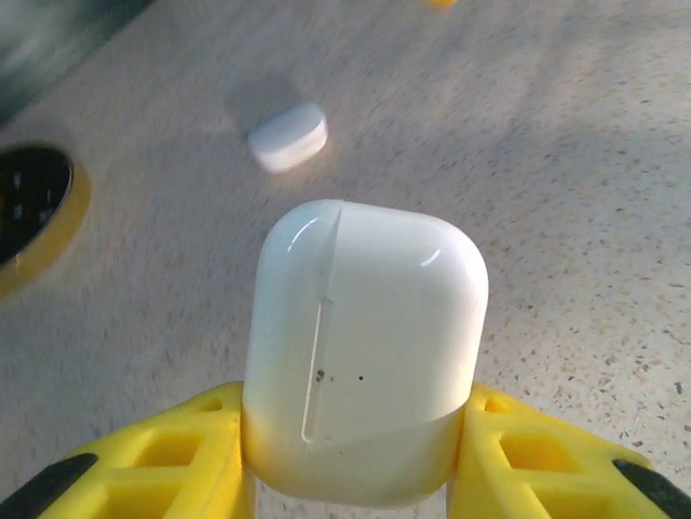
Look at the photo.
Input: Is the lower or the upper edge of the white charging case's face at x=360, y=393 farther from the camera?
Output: The lower edge.
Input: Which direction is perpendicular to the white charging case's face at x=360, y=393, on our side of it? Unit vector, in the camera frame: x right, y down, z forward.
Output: x=-0.01, y=0.12, z=-0.99
